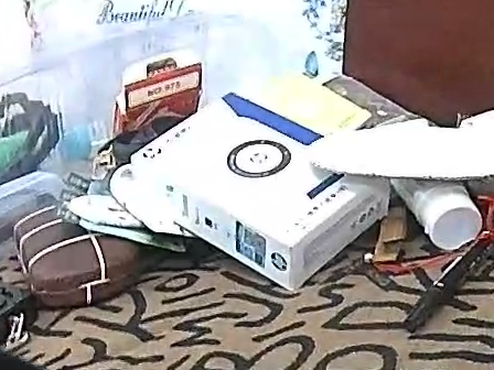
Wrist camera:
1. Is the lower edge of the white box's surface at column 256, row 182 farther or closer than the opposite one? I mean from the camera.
closer
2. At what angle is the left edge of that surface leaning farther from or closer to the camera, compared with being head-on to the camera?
5 deg farther
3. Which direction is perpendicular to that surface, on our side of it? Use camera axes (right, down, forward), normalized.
x=-0.07, y=-0.75, z=-0.66
